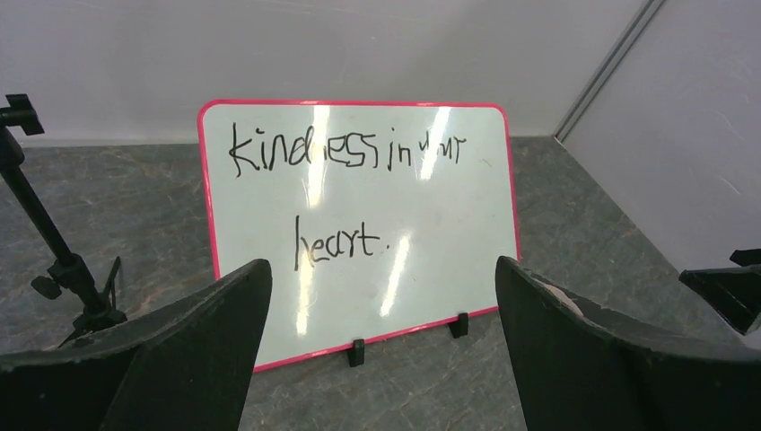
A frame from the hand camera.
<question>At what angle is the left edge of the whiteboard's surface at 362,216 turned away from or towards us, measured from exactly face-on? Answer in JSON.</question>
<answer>{"direction": "towards", "degrees": 20}</answer>
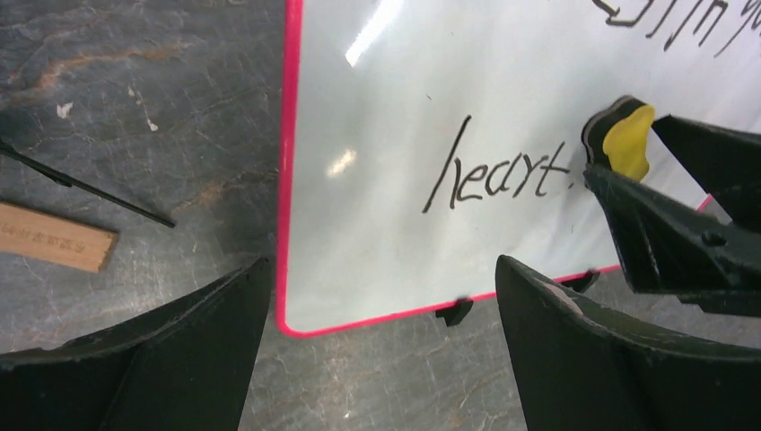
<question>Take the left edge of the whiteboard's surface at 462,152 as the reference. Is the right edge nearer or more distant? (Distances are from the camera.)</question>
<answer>More distant.</answer>
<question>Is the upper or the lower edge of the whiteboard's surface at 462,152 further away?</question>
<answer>Lower.</answer>
